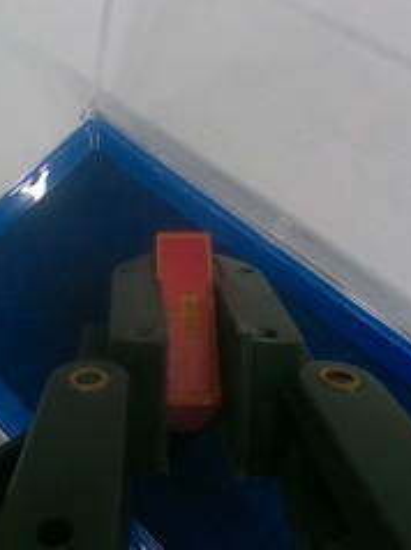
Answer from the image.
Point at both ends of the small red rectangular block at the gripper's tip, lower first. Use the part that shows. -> <196, 430> and <185, 233>
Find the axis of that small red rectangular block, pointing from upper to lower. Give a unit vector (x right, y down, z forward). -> [0.07, 0.92, -0.40]
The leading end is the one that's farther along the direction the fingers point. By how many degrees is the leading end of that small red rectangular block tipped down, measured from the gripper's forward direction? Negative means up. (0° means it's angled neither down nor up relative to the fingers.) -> -48
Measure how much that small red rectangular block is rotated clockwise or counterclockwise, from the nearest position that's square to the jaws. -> 1 degree counterclockwise
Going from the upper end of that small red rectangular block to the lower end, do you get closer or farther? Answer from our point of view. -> closer
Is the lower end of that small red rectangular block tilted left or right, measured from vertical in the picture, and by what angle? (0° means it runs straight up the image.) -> 3 degrees right
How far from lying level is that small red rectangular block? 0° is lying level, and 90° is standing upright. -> 1 degree
